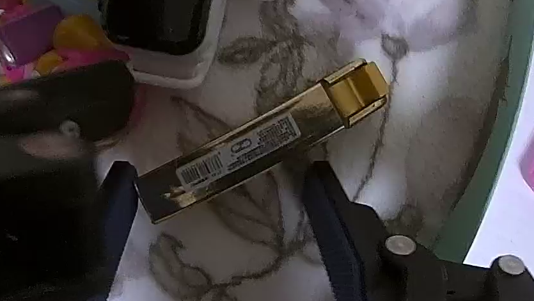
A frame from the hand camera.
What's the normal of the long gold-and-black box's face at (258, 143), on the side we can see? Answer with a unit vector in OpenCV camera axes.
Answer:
x=-0.13, y=0.14, z=-0.98
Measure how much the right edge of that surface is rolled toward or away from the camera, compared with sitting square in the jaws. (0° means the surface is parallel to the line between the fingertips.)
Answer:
Toward by 15 degrees.
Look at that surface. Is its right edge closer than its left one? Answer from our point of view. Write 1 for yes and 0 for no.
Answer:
1
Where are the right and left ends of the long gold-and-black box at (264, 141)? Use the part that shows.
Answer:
(380, 70) and (143, 205)
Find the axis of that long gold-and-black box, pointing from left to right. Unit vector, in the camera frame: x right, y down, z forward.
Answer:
x=0.86, y=-0.48, z=-0.17
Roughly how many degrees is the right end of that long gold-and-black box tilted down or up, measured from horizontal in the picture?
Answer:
Up by 30 degrees.
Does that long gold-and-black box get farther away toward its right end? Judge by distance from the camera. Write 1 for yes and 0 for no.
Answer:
0
